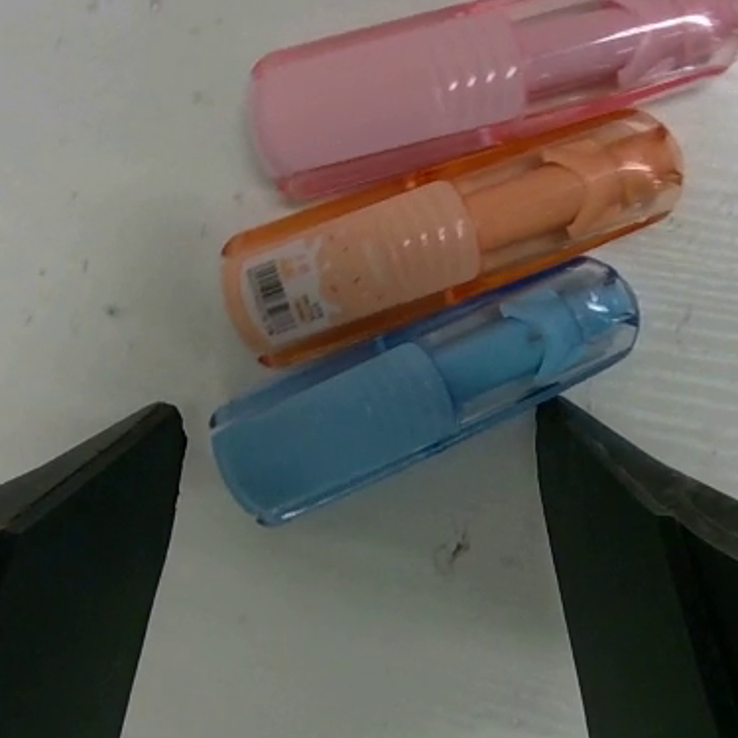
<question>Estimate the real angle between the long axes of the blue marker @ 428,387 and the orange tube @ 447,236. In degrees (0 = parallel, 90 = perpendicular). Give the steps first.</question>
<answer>Ends: right 633,296; left 223,477
Axis, left to right (right, down, forward): x=0.90, y=-0.40, z=-0.18
Other ends: right 677,147; left 231,319
Other axis, left to right: x=0.91, y=-0.33, z=-0.24
Result: 6°</answer>
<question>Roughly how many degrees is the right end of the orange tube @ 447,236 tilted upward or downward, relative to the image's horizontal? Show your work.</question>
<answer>Ends: right 677,147; left 231,319
Result: 21° upward</answer>
